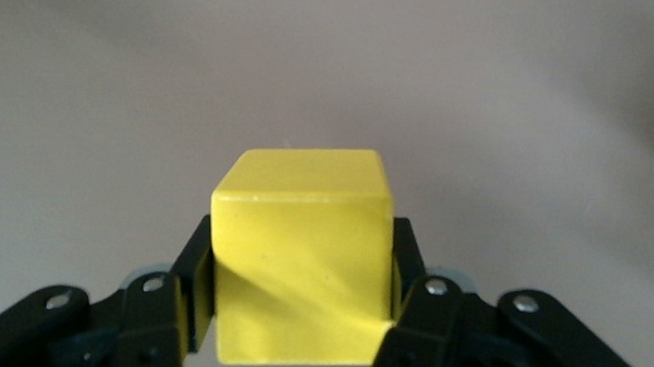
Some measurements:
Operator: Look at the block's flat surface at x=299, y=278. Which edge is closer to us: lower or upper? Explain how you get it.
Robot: Normal (right, down, forward): (-0.04, 0.25, -0.97)
Result: Upper
